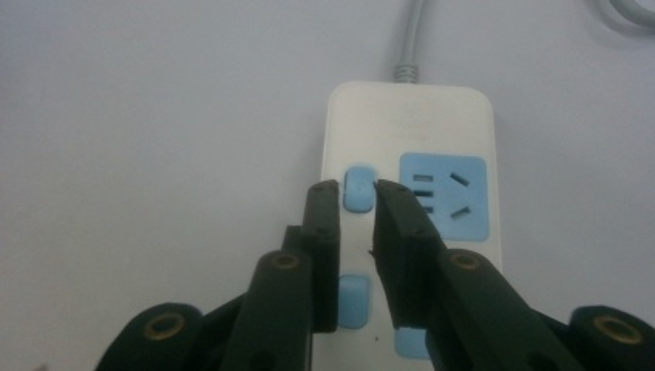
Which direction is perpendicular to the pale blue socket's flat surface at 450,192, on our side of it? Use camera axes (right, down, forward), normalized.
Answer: x=-0.04, y=-0.30, z=-0.95
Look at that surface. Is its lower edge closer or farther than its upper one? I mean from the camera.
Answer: Closer.
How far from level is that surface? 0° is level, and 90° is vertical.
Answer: 1°.
